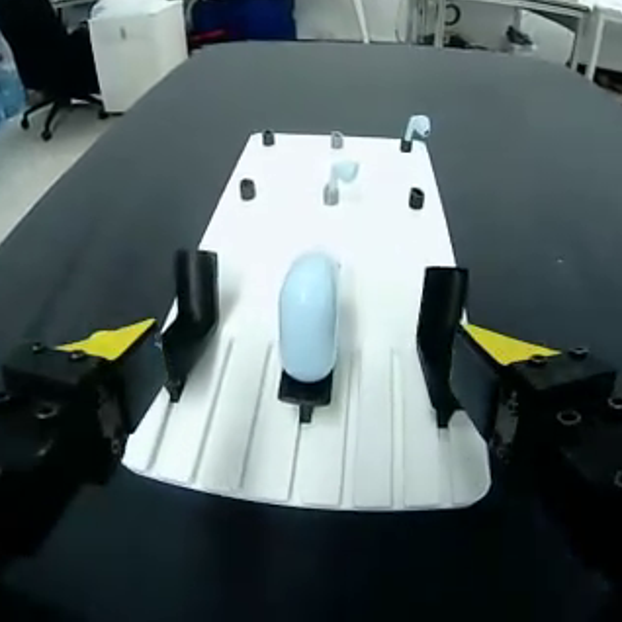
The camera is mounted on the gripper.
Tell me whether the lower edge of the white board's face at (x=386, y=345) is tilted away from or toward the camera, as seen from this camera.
Toward the camera.
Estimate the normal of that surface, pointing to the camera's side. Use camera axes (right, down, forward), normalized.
x=-0.01, y=-0.62, z=-0.79
